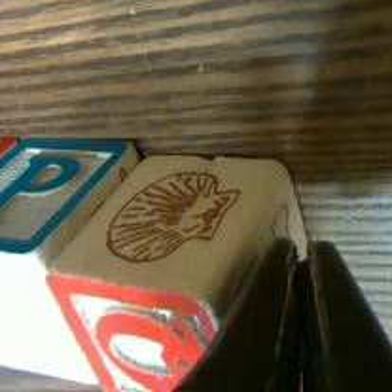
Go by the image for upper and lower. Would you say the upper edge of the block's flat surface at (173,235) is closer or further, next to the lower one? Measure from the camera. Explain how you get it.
Normal (right, down, forward): [-0.26, -0.76, -0.59]
Result: Further.
